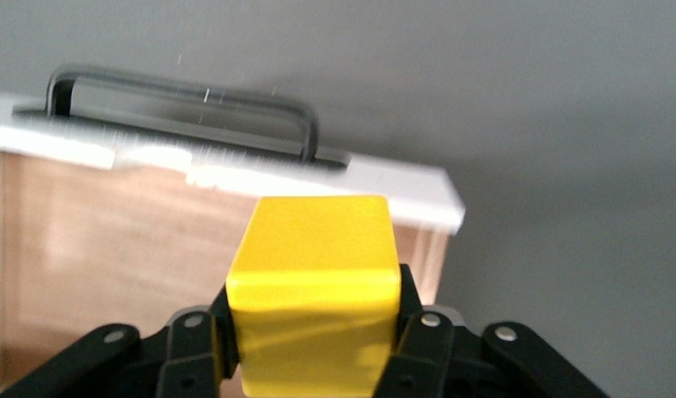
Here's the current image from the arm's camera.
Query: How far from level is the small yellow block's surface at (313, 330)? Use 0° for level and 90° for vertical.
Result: 6°
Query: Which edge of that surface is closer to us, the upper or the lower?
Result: The upper edge
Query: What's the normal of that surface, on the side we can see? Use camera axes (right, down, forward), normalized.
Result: [-0.05, 0.44, -0.90]
